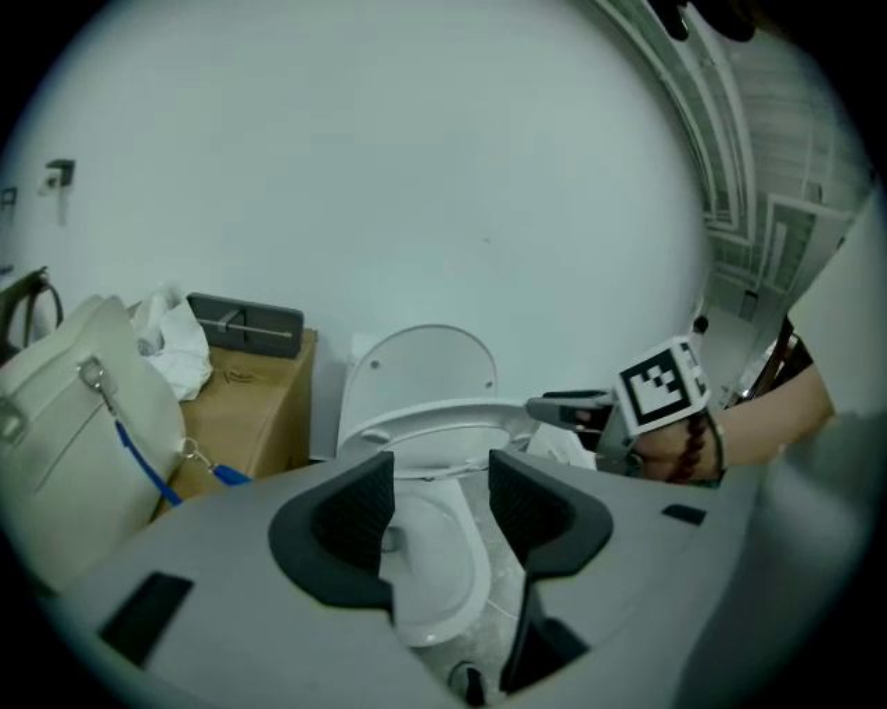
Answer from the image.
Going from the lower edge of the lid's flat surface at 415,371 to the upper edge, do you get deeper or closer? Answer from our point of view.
closer

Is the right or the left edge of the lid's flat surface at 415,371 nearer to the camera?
the left edge

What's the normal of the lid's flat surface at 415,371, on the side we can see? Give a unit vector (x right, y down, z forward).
(0.34, 0.35, -0.87)

